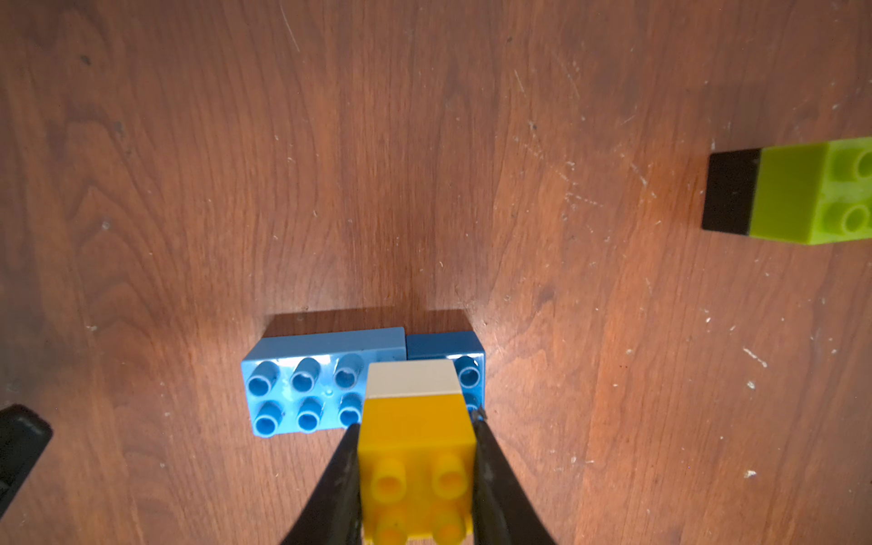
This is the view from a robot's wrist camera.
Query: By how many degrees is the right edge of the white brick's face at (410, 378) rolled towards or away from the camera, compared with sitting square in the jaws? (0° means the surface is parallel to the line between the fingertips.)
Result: 0°
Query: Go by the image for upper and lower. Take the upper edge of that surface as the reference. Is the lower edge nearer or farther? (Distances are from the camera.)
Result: nearer
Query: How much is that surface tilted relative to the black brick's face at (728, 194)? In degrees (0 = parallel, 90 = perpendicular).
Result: 86°
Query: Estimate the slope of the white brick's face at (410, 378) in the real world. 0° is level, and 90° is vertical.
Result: 85°
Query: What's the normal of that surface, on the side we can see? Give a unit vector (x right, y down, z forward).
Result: [0.01, -0.95, -0.31]
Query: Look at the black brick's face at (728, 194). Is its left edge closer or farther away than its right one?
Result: farther away
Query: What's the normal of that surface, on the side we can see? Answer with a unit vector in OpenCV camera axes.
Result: [-0.99, 0.10, -0.13]
